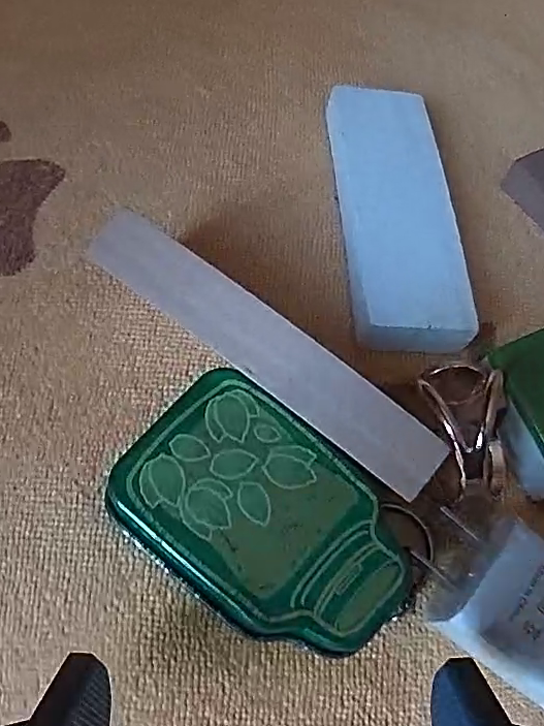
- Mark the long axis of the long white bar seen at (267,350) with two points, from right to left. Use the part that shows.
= (429,480) and (100,227)
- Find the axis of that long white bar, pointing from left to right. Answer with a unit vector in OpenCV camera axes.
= [0.78, 0.61, -0.15]
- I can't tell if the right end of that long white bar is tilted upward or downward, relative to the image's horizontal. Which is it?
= down
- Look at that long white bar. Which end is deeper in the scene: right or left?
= left
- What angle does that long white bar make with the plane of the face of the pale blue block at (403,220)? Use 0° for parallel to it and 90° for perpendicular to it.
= 3 deg
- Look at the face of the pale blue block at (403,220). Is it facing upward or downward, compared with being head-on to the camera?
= up
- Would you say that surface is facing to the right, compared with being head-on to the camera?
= yes
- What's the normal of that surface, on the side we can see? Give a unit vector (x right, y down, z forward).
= [0.09, -0.42, -0.90]
